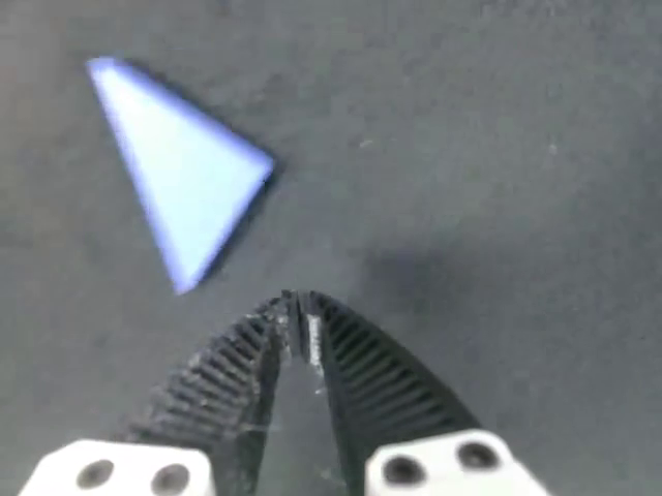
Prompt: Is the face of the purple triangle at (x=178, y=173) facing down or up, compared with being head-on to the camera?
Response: Down

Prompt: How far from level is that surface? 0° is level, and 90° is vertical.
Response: 4°

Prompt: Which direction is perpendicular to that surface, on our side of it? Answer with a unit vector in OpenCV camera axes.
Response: [-0.01, 0.38, -0.93]

